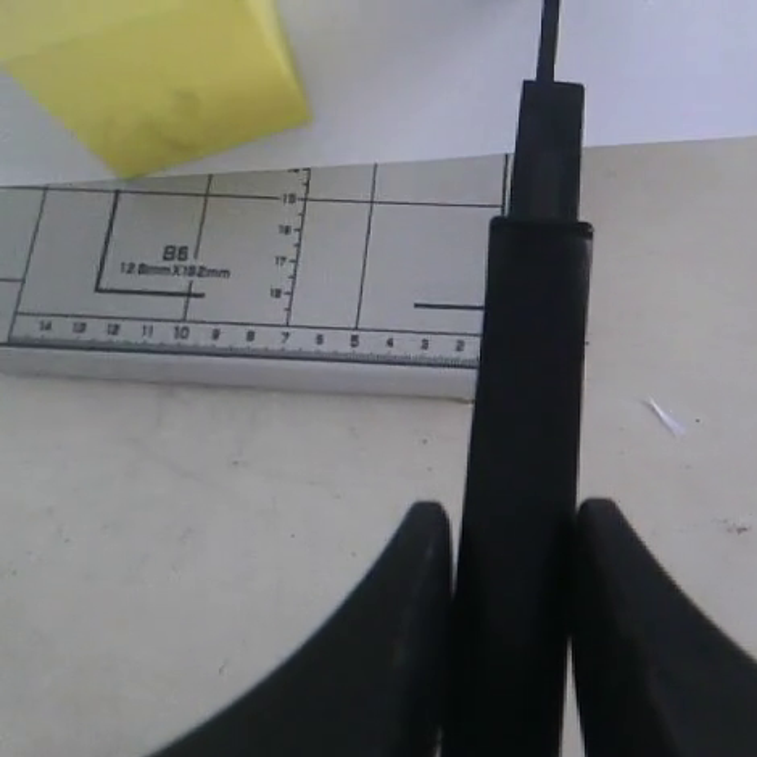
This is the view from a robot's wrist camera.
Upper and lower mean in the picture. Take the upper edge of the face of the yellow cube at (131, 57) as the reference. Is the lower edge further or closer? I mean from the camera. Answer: Further
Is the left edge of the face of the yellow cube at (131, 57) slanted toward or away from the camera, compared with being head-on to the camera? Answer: Toward
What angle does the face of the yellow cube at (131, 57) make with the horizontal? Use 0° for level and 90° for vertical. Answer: 83 degrees
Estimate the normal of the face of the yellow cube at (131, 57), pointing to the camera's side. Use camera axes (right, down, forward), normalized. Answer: [0.33, 0.85, -0.41]
